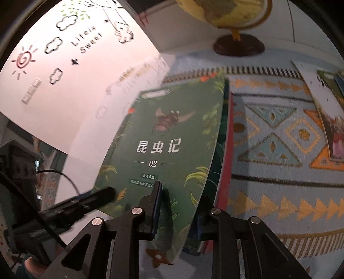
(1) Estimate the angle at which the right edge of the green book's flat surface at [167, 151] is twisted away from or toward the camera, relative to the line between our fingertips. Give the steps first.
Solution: Normal (right, down, forward): (-0.43, -0.51, -0.75)
Line between the fingertips: (1.00, 0.00, -0.01)
Result: 25 degrees toward
